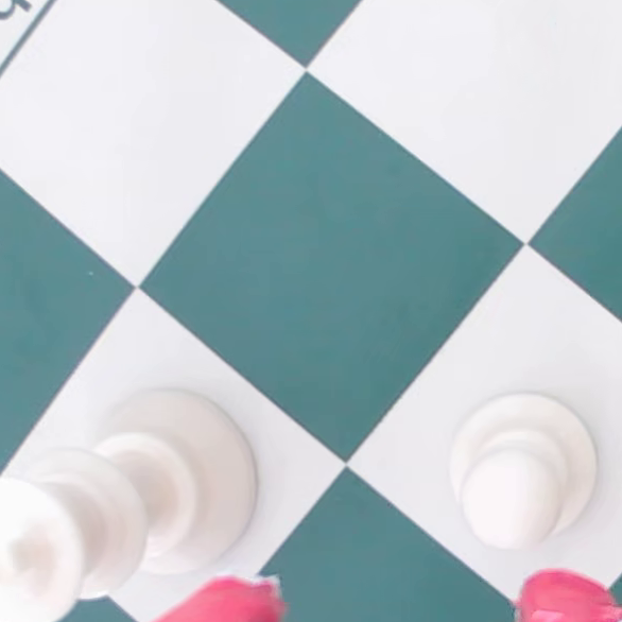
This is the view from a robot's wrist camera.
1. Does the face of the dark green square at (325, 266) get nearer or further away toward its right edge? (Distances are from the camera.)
Nearer
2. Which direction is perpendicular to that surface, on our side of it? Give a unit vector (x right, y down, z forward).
(-0.21, 0.03, -0.98)
